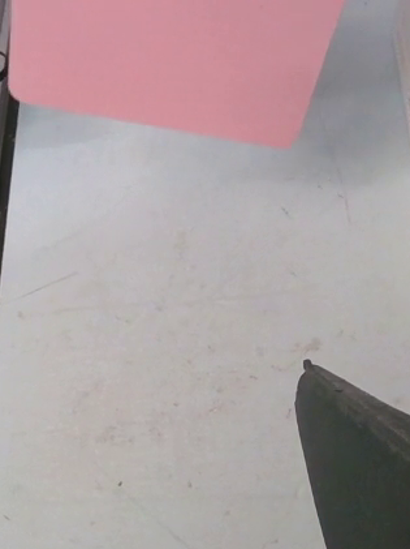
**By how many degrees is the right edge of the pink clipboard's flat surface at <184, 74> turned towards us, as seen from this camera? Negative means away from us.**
1

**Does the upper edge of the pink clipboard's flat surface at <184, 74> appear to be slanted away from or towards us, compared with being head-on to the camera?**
Towards us

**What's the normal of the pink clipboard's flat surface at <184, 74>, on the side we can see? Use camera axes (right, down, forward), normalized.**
(0.01, 0.61, -0.79)

